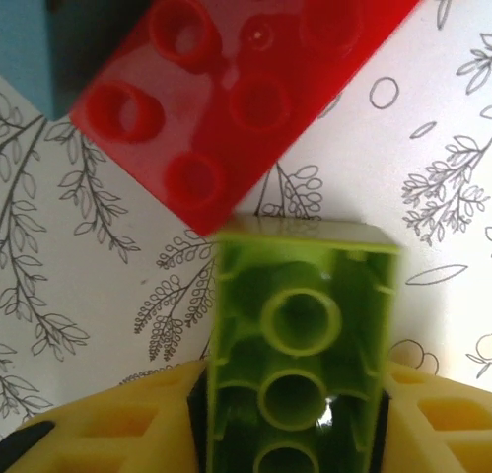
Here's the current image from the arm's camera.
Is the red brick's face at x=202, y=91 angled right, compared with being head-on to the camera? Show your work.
Normal (right, down, forward): (-0.14, 0.26, -0.96)
Result: No.
